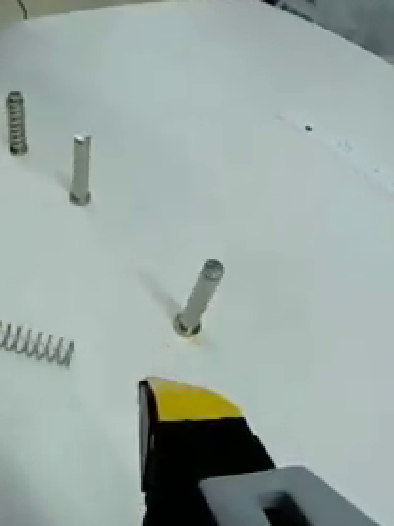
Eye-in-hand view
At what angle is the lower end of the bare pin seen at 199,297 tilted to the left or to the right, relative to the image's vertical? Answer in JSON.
{"direction": "left", "degrees": 25}
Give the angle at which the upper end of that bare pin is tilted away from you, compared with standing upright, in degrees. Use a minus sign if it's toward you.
0
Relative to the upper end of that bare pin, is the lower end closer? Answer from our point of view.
no
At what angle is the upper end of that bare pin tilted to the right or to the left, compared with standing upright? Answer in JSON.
{"direction": "none", "degrees": 0}
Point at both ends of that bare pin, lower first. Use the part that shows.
181,335 and 217,259
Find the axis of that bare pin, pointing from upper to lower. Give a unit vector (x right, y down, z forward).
(-0.25, 0.64, 0.73)
